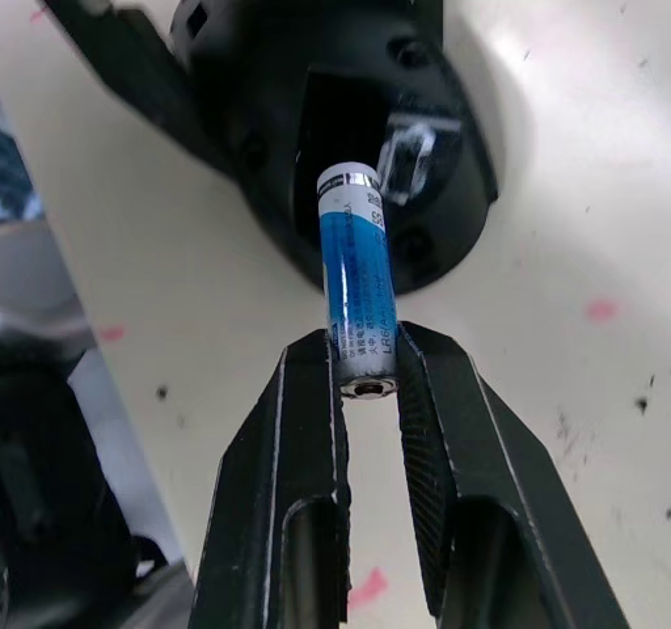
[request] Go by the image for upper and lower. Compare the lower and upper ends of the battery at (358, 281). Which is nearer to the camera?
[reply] lower
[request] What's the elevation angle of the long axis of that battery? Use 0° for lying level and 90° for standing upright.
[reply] 17 degrees
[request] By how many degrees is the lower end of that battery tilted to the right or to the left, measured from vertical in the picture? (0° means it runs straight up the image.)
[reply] 5 degrees right
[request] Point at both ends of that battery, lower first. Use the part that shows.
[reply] (369, 398) and (347, 162)
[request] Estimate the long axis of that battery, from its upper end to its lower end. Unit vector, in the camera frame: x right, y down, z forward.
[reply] x=0.06, y=0.91, z=-0.41
